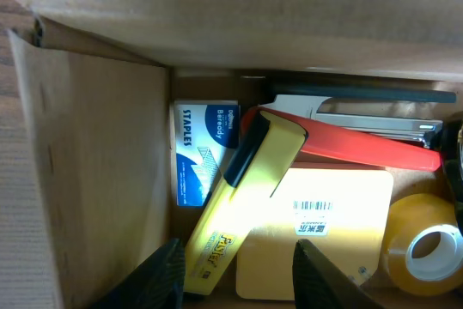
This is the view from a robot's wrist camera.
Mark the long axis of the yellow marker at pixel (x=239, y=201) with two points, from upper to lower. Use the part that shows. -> (x=284, y=117) and (x=190, y=294)
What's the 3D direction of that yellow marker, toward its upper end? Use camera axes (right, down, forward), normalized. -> x=0.38, y=-0.81, z=-0.44
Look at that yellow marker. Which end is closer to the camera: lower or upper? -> the upper end
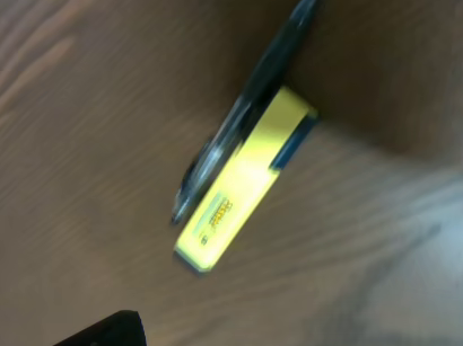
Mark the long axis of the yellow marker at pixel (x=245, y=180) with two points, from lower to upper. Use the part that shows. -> (x=186, y=263) and (x=302, y=100)
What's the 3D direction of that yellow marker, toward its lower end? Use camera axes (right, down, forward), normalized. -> x=-0.48, y=0.72, z=0.51
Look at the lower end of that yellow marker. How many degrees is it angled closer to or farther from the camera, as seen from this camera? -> farther from the camera by 33 degrees
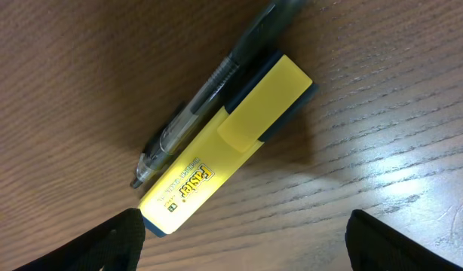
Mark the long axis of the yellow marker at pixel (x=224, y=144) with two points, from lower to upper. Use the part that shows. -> (x=145, y=226) and (x=299, y=68)
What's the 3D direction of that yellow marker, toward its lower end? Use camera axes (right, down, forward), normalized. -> x=-0.63, y=0.66, z=0.41
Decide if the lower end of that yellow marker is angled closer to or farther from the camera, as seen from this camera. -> farther from the camera
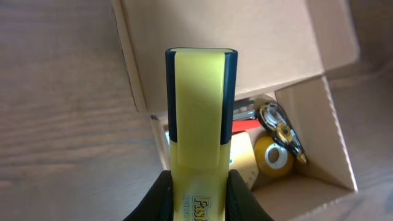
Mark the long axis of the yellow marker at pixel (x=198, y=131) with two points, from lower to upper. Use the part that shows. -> (x=200, y=220) and (x=197, y=48)
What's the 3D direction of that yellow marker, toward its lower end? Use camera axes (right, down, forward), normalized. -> x=0.02, y=0.95, z=0.30
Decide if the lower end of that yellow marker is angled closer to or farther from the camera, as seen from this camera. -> farther from the camera
